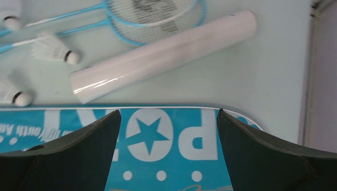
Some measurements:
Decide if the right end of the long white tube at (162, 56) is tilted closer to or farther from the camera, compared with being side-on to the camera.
farther
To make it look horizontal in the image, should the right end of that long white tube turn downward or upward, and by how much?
turn it down by 21°
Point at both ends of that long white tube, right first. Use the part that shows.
(256, 20) and (72, 91)
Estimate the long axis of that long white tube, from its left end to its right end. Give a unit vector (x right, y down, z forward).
(0.91, -0.39, 0.15)
